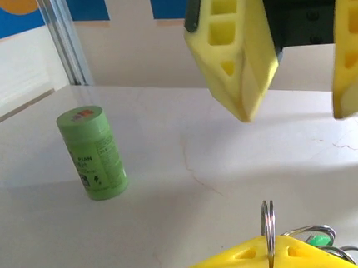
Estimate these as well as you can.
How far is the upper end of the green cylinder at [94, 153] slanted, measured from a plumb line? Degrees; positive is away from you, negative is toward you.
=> 2
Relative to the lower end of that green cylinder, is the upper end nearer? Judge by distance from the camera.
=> Yes.
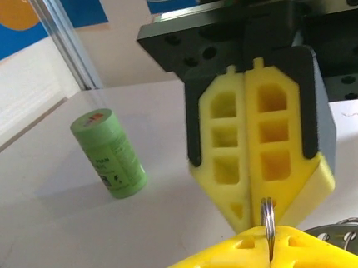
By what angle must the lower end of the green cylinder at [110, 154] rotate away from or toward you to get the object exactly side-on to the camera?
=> Turn it toward me by 28°.
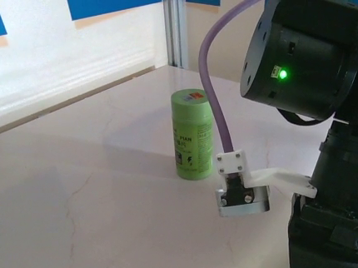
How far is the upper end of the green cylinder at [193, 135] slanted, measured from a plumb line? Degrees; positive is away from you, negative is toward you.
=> 1
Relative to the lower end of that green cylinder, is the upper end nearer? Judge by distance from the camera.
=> Yes.
